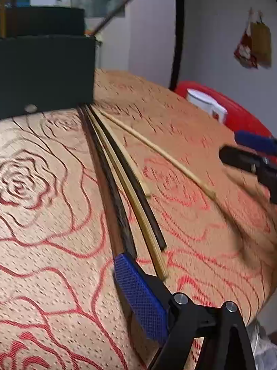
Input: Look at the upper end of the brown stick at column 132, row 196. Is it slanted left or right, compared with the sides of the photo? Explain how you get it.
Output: Ends: upper column 89, row 117; lower column 164, row 280
Result: left
